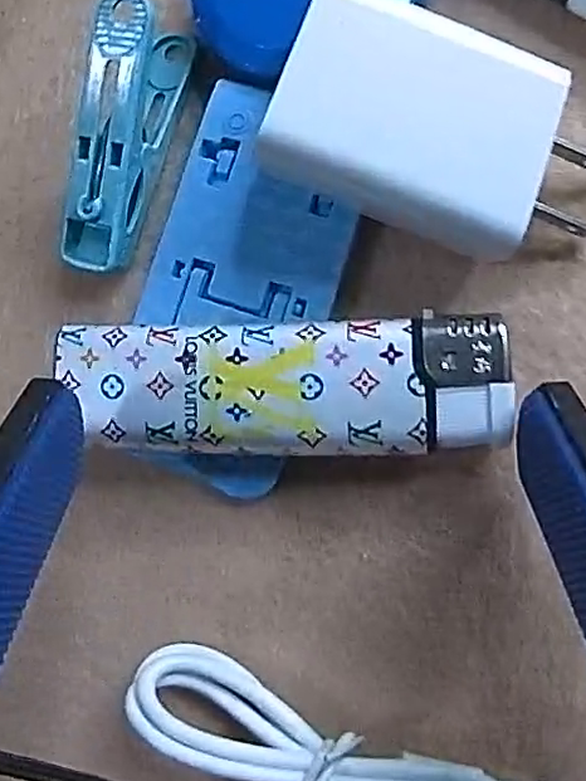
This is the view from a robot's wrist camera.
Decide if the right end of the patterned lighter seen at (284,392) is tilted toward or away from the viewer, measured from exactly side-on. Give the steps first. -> Ends: right (514,379); left (54,393)
Axis, left to right (right, down, forward): (0.99, -0.03, -0.17)
Result: toward
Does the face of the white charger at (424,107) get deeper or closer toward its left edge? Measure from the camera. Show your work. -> Normal (right, down, forward): (0.07, 0.13, -0.99)
Result: closer
